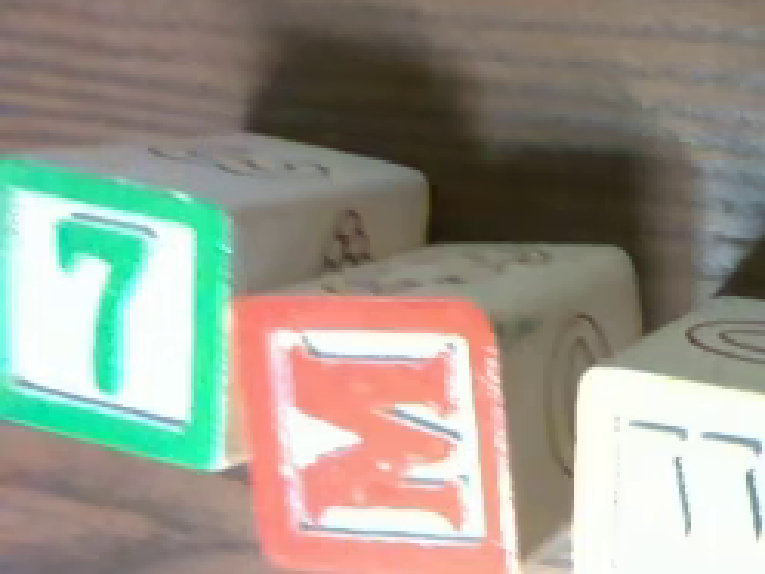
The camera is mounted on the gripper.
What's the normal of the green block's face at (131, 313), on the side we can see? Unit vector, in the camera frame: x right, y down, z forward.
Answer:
[-0.63, 0.19, -0.75]
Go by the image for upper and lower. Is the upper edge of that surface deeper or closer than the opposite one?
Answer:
Closer
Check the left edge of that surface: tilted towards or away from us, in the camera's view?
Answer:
Away from us
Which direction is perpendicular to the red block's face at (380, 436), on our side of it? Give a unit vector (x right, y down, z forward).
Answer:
[-0.60, 0.20, -0.77]
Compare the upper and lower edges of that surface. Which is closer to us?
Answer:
The upper edge
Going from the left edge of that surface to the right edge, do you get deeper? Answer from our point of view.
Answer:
No
